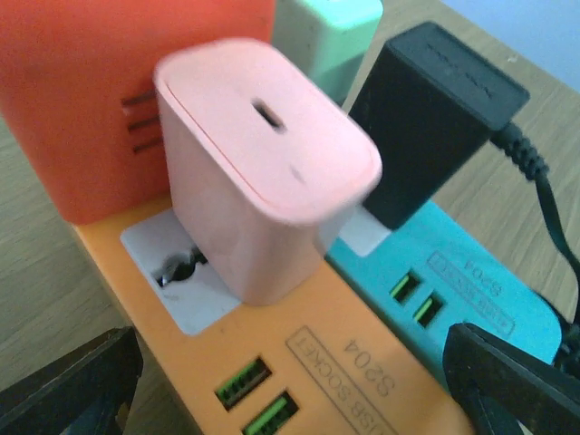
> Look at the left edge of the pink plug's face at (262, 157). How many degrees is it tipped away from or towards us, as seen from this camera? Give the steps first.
Normal (right, down, forward): [0.17, -0.48, -0.86]
Result: towards by 8°
